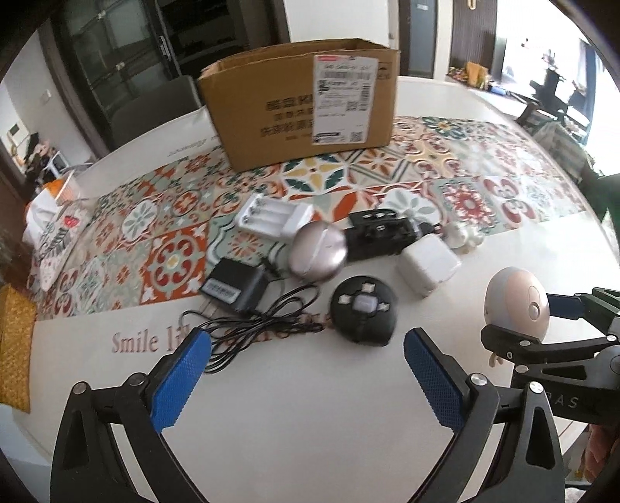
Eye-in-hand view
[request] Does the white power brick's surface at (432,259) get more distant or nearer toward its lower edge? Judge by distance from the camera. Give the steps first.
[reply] Normal (right, down, forward): [-0.06, -0.56, -0.83]
Result: Nearer.
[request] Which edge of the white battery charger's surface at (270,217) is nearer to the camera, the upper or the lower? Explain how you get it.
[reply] Normal (right, down, forward): [-0.16, -0.53, -0.83]
Result: Lower.
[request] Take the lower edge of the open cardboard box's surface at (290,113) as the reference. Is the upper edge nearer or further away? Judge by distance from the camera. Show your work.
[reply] Normal (right, down, forward): [0.11, 0.82, -0.56]
Result: Nearer.
